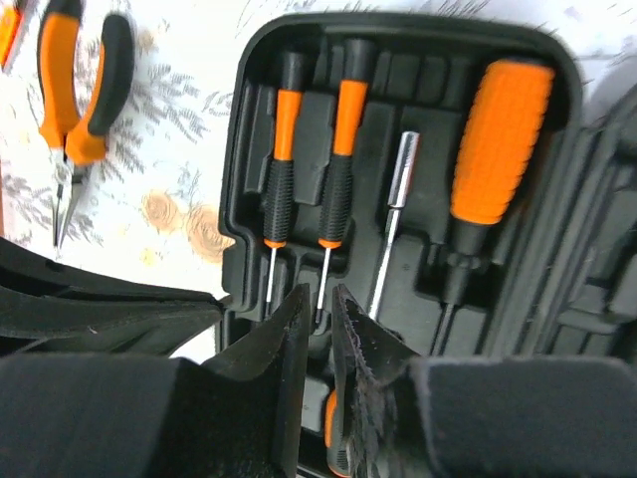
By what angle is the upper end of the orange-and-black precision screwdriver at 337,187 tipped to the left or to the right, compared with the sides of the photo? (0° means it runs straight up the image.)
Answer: 9 degrees right.
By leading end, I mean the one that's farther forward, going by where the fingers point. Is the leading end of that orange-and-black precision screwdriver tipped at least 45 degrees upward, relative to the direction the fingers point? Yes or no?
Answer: Yes.
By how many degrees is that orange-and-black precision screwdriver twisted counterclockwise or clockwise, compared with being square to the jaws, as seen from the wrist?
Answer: 9 degrees CW.
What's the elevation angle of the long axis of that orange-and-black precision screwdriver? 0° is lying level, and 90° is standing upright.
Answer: 3 degrees.
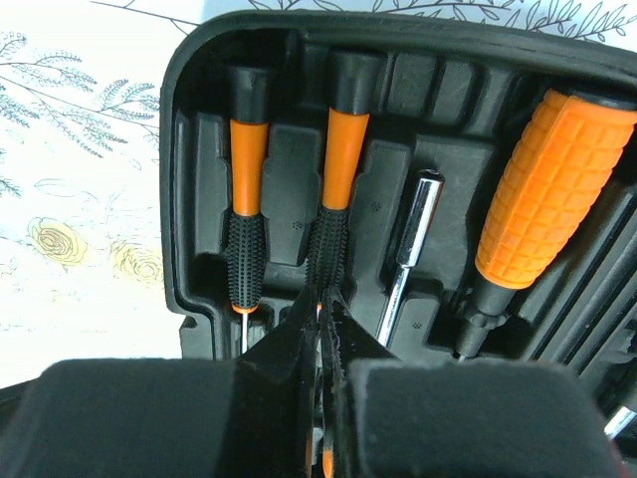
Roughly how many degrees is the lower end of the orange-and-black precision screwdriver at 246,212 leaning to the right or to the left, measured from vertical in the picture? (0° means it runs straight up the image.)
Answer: 1 degree left.
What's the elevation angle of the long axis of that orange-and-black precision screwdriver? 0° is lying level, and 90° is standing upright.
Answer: 1 degree.
